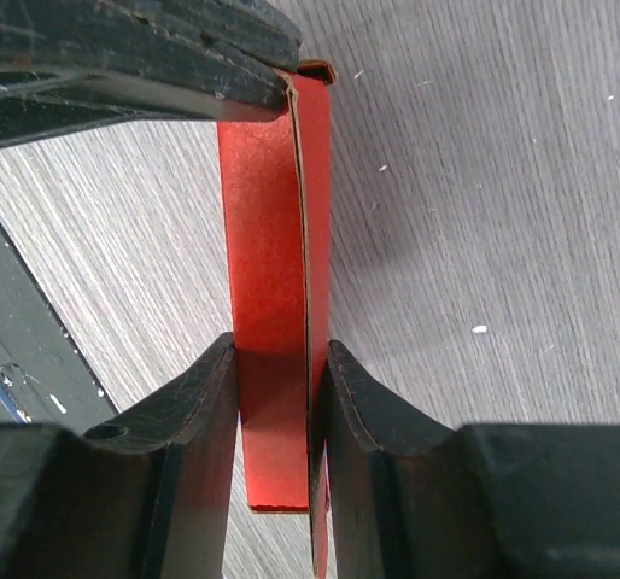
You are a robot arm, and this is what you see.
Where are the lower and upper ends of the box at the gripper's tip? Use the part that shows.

(279, 513) and (278, 59)

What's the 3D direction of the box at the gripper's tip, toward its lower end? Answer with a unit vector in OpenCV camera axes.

(-0.03, 0.90, 0.43)

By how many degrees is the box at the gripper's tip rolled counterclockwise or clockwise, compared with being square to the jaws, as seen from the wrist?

0 degrees

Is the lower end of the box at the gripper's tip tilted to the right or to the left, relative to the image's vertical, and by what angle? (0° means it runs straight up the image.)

0 degrees

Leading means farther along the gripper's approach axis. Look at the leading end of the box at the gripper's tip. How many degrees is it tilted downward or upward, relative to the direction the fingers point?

65 degrees upward

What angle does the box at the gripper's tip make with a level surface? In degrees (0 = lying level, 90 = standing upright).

1 degree

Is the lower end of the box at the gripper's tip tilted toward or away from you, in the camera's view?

away from me

